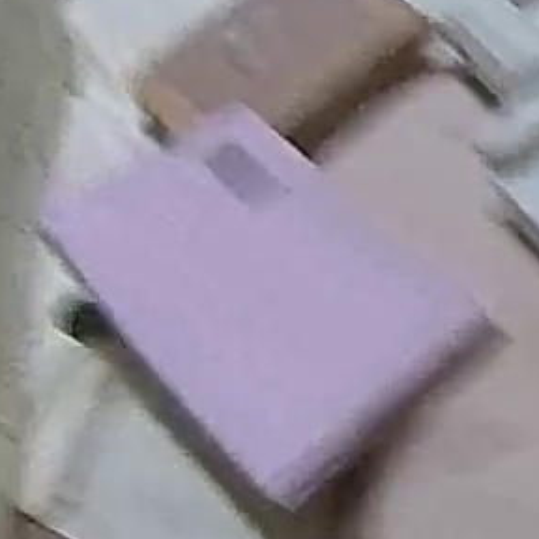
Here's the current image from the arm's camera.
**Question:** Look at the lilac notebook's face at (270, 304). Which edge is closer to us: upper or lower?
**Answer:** Lower.

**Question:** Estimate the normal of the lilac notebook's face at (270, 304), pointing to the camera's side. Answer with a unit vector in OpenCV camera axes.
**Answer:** [-0.12, -0.70, -0.70]

